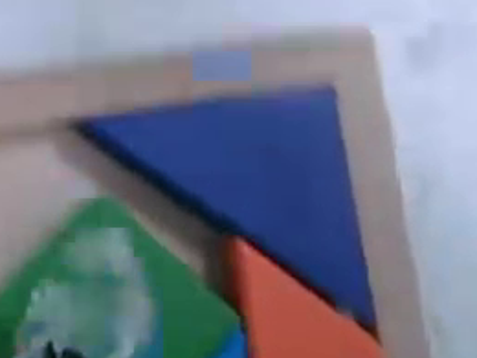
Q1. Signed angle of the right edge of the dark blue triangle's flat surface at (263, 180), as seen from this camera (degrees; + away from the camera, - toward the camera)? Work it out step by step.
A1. Normal (right, down, forward): [0.33, -0.08, -0.94]
Result: 21

